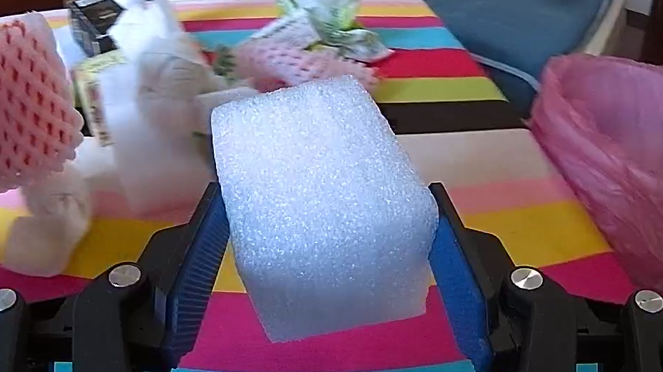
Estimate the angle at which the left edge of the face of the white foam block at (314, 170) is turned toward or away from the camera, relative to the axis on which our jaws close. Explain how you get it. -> Normal (right, down, forward): (-0.06, -0.52, -0.85)
Line between the fingertips: (1.00, 0.00, 0.02)
Result: 5° away from the camera
